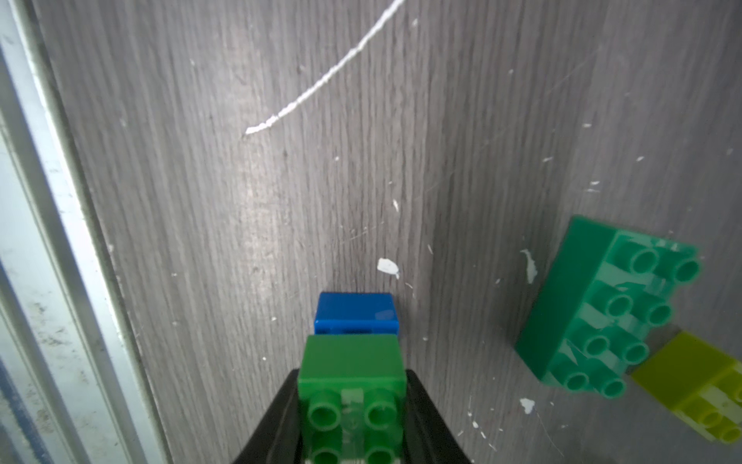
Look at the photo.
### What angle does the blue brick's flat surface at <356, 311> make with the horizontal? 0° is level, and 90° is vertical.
88 degrees

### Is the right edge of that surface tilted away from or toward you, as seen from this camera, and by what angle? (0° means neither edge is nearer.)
3 degrees away from me

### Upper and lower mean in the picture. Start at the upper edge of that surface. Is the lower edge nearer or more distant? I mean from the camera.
nearer

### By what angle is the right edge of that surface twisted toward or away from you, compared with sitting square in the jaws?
2 degrees away from me

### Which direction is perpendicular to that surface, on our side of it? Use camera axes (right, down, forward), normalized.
x=0.05, y=-0.94, z=-0.35

